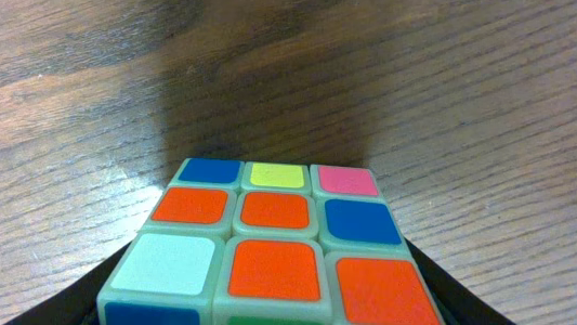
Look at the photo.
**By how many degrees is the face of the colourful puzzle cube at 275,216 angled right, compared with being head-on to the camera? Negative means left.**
6

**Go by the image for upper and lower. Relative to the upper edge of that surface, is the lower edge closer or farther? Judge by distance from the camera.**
closer

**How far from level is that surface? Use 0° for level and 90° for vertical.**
84 degrees

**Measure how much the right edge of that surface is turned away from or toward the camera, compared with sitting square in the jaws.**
away by 3 degrees

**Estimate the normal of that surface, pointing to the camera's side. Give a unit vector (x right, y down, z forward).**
[0.07, -0.88, -0.48]

